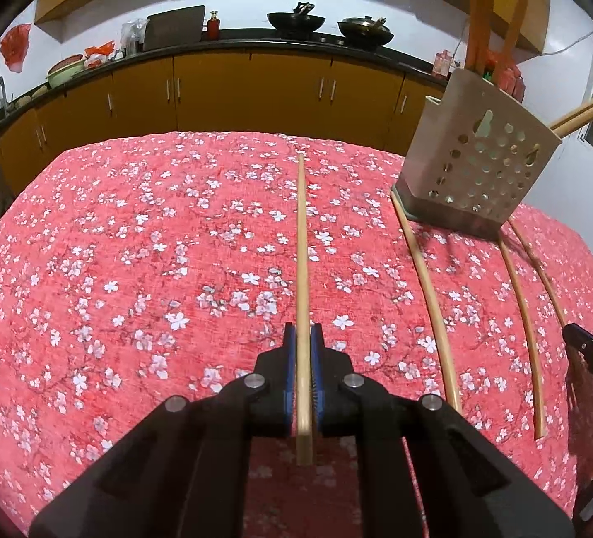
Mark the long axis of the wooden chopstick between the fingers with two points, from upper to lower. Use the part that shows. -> (301, 152) and (305, 465)
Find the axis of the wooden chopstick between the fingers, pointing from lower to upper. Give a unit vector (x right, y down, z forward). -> x=0.01, y=-0.73, z=0.69
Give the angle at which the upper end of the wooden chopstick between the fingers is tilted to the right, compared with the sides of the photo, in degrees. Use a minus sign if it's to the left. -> -1
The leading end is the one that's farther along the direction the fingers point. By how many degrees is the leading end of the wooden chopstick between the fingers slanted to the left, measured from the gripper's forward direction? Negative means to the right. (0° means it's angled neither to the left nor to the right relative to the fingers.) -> 0
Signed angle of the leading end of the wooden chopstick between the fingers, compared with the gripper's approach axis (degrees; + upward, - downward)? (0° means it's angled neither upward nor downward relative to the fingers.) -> 32
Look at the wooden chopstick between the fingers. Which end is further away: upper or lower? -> the upper end
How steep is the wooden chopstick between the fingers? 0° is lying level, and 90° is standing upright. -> 5°
